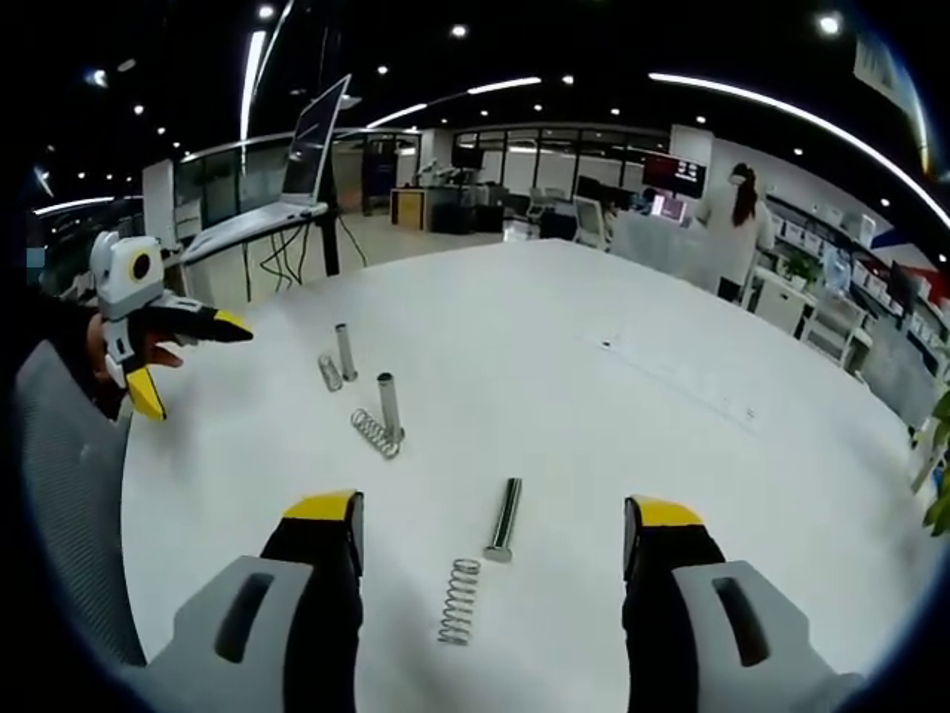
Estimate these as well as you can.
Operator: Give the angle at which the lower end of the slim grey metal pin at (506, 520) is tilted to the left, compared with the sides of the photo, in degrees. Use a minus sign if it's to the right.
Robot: 13
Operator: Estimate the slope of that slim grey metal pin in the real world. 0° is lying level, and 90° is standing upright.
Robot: 2°
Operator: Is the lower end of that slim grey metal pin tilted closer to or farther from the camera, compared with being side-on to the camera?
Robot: closer
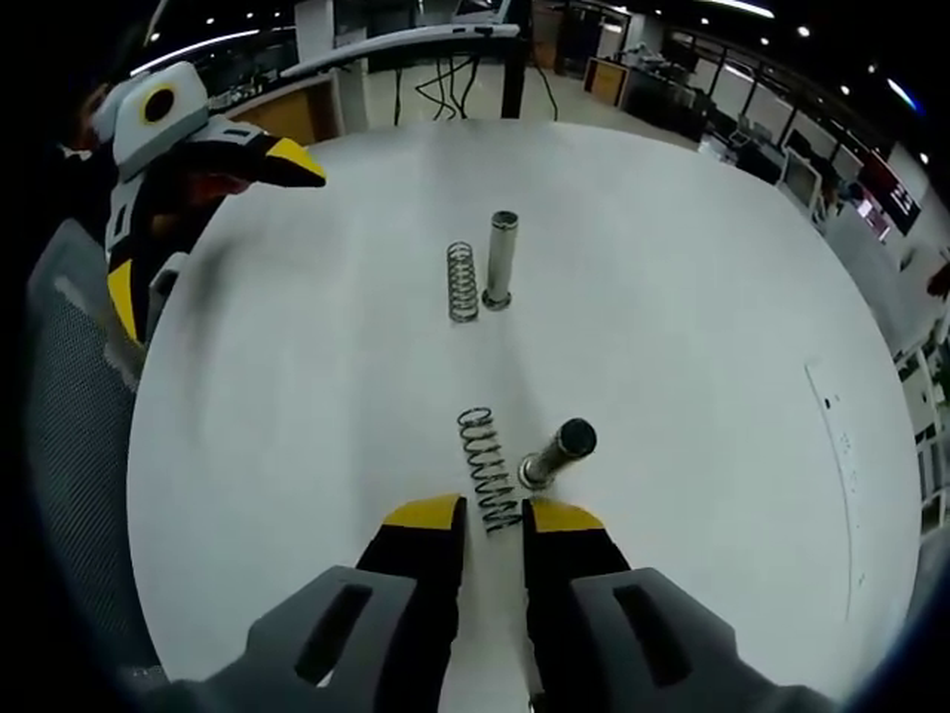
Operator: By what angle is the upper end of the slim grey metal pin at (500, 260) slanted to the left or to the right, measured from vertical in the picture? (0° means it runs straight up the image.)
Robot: 7° right
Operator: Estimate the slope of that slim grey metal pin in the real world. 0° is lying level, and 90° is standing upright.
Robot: 88°
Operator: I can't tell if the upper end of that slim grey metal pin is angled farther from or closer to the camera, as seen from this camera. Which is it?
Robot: closer
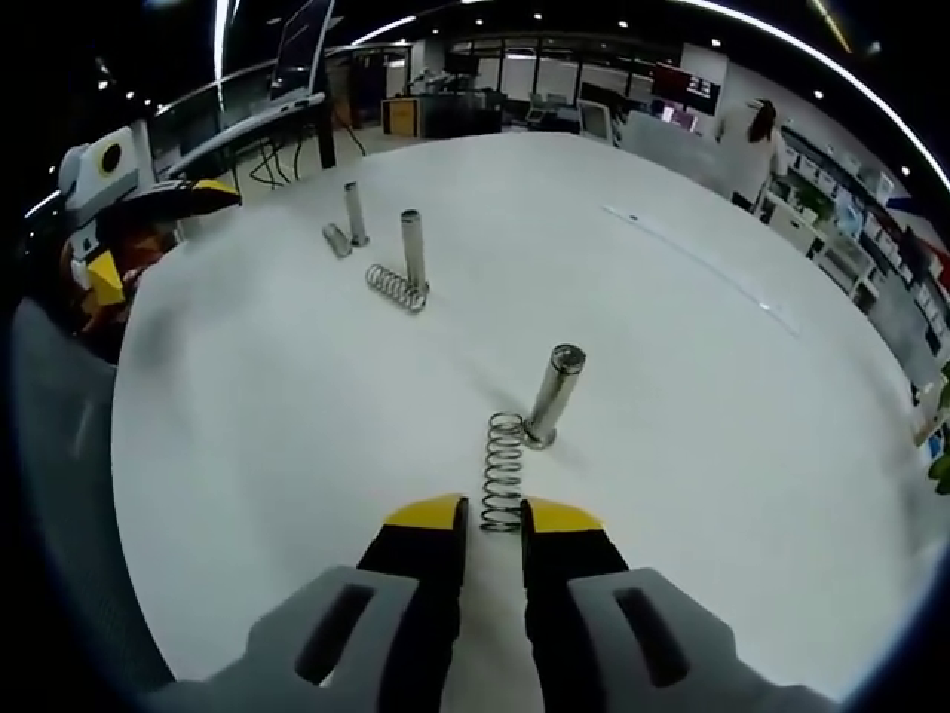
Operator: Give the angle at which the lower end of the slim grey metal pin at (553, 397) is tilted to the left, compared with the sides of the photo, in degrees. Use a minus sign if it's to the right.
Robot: 21
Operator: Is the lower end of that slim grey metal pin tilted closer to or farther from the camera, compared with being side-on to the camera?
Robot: farther
